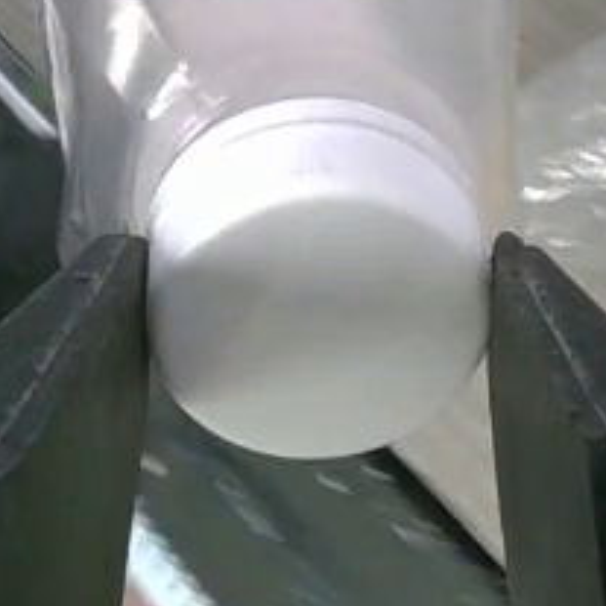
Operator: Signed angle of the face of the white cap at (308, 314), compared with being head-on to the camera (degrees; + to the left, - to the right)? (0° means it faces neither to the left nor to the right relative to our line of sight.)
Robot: -2
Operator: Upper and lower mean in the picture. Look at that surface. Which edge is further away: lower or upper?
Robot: the lower edge
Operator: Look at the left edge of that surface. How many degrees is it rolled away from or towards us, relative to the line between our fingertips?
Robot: towards us by 3 deg
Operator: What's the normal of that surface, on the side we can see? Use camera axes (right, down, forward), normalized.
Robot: (0.02, 0.56, -0.83)
